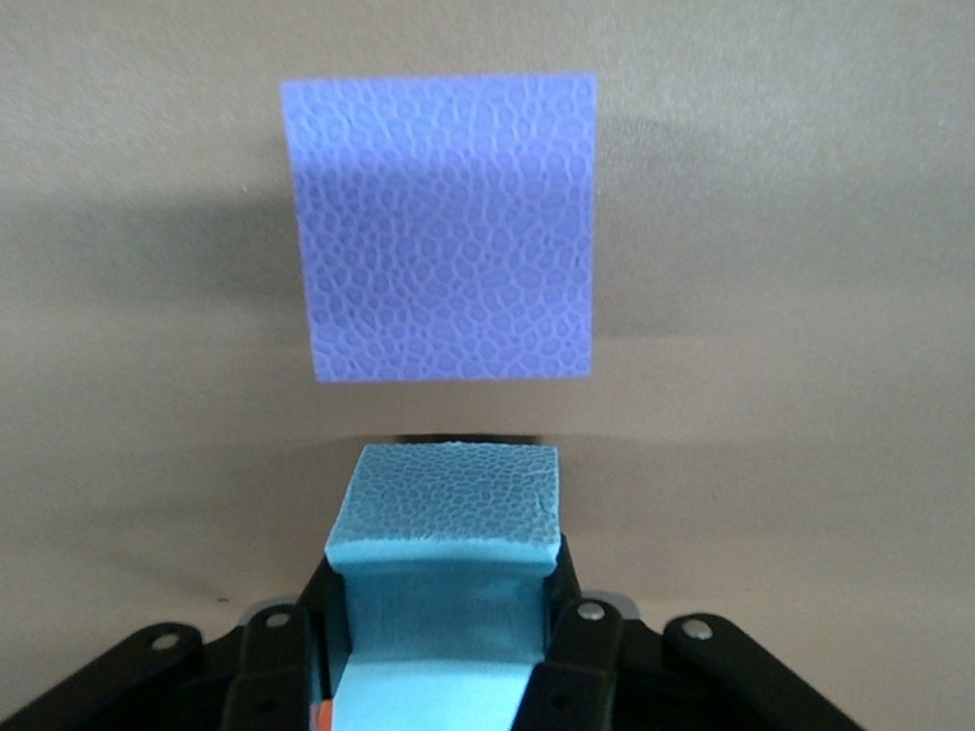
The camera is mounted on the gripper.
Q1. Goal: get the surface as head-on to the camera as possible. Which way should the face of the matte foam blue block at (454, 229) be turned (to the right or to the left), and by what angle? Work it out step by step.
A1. Normal (right, down, forward): (-0.01, 0.27, -0.96)
Result: Turn it 4 degrees right

